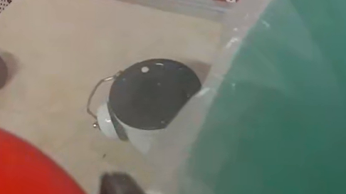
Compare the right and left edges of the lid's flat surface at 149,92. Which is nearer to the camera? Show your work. Normal (right, down, forward): x=-0.27, y=-0.66, z=-0.70
Result: The right edge.
